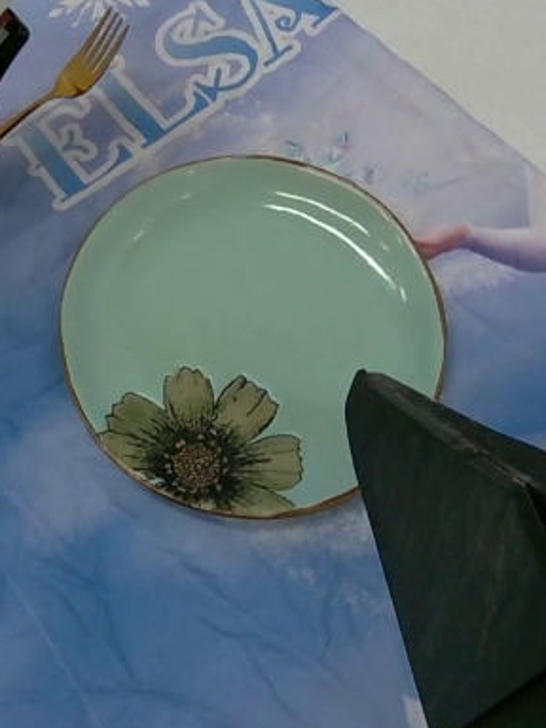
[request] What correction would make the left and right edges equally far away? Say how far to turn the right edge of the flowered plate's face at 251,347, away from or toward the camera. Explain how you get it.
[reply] Normal (right, down, forward): [0.08, -0.31, -0.95]
Result: turn it 3 degrees toward the camera
